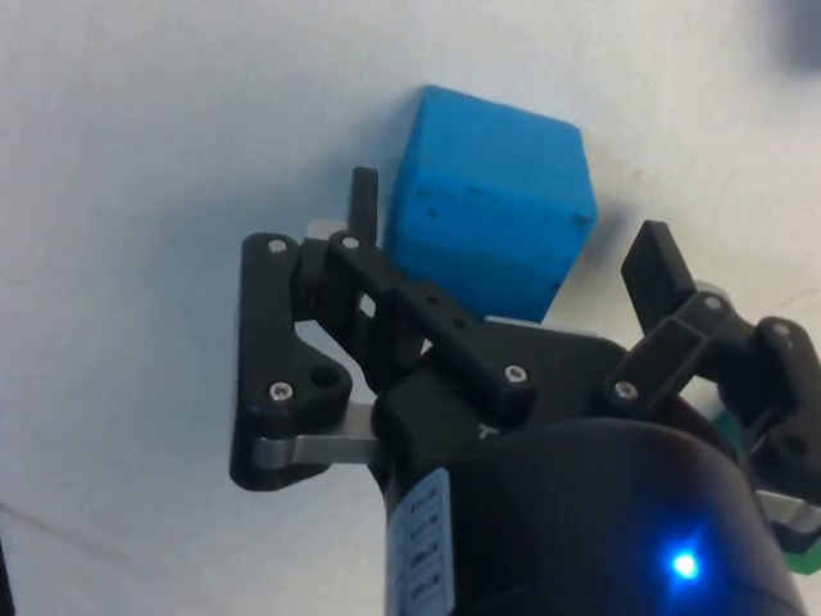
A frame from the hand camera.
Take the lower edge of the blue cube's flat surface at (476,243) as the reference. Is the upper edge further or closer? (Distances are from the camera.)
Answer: Closer
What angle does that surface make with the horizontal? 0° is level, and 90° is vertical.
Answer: 3 deg
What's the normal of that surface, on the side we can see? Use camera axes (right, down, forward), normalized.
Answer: [-0.06, 0.61, -0.79]
